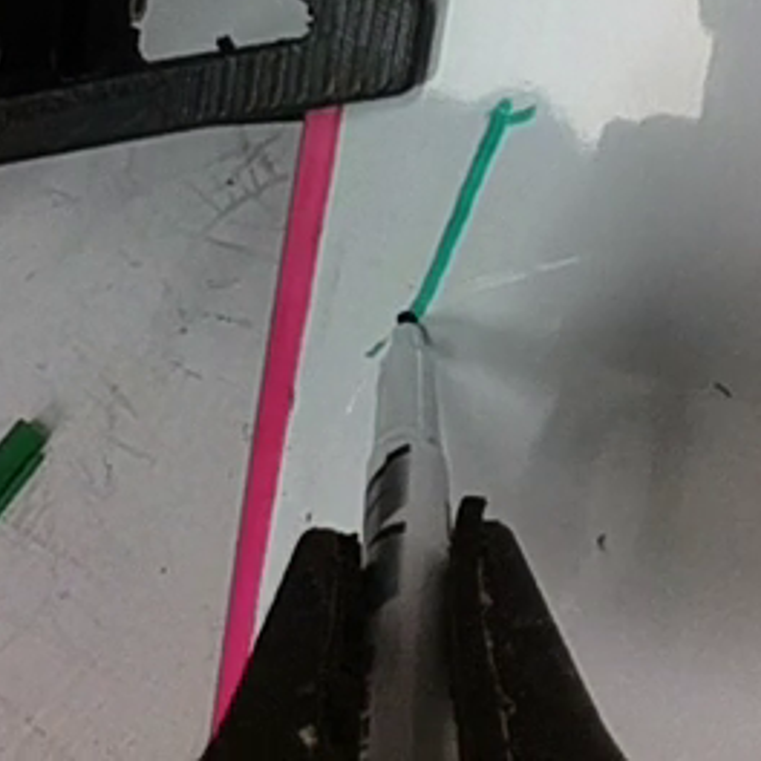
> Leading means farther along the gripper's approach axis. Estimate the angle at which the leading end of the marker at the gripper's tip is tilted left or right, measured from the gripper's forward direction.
right by 1 deg
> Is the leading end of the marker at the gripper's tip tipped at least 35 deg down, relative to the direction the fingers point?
no
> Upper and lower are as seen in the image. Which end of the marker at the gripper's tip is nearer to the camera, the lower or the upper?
the lower end
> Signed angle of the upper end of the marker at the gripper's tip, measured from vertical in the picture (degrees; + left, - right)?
0
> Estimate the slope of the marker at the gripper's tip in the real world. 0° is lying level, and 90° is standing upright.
36 deg
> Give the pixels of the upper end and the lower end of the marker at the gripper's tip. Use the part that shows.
(409,312) and (406,759)
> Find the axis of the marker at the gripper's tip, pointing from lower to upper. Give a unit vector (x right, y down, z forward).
x=0.03, y=-0.48, z=0.87
